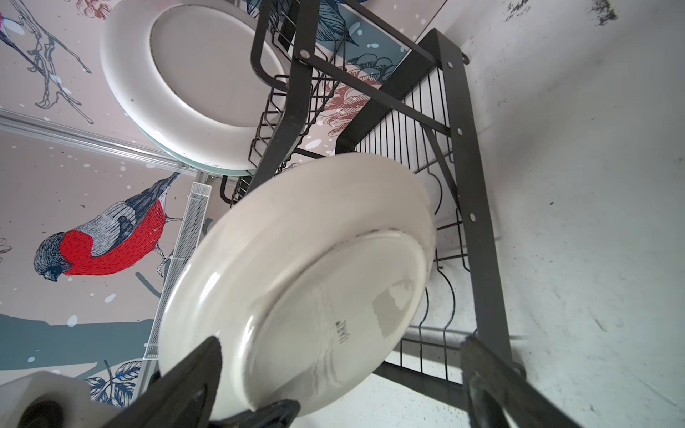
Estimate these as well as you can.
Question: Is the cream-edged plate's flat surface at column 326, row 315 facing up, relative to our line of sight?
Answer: No.

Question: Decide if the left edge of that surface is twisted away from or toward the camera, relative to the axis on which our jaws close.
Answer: Toward the camera.

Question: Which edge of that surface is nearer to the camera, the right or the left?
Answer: The left edge.

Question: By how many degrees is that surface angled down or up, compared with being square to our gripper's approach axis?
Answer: 1 degree down.

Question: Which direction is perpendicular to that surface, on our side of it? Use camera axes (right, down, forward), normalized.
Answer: x=0.55, y=0.40, z=-0.73

